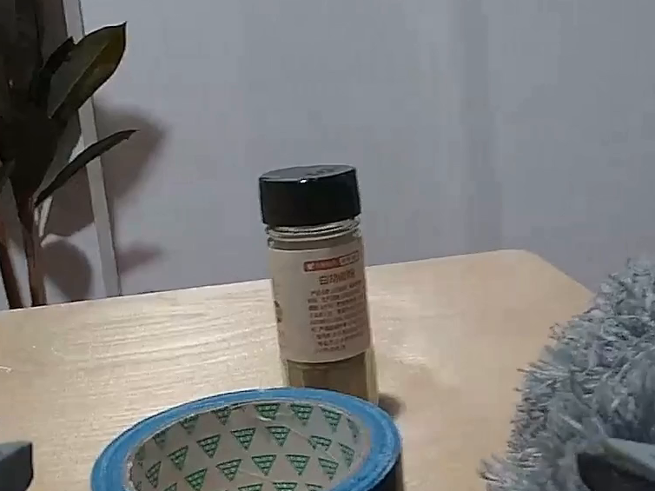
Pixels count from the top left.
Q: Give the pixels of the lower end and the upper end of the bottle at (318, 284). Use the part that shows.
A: (331, 405) and (306, 165)
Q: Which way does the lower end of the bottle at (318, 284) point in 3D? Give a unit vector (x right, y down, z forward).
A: [0.10, 0.97, 0.21]
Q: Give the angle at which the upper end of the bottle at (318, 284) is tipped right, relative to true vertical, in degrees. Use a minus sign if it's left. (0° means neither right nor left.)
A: 0
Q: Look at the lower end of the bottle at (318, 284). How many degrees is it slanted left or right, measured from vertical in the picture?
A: 6 deg right
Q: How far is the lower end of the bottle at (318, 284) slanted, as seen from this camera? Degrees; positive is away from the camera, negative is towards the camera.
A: 15
